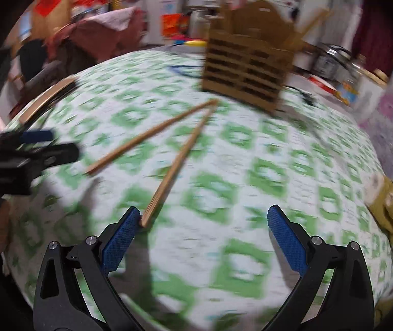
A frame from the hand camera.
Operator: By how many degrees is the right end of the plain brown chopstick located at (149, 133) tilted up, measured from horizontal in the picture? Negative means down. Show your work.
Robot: Ends: right (216, 99); left (86, 174)
Result: 30
